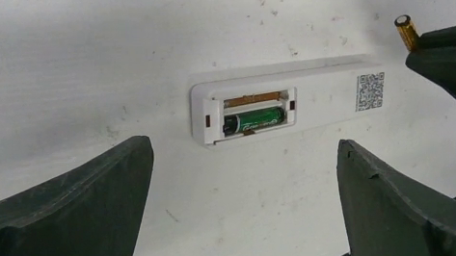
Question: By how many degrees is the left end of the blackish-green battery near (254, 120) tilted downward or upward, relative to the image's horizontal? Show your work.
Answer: Ends: left (223, 127); right (285, 113)
Result: downward by 12°

